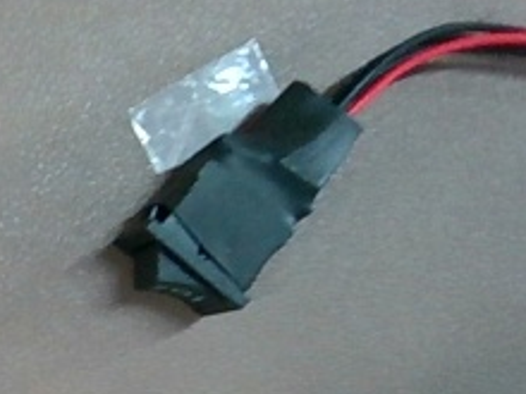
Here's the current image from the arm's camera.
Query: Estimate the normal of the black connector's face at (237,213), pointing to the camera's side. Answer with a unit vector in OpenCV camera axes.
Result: [0.44, -0.17, -0.88]
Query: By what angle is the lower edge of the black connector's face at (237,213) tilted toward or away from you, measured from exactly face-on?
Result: Toward me by 10 deg
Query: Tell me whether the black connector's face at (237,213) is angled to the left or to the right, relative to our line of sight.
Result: To the right
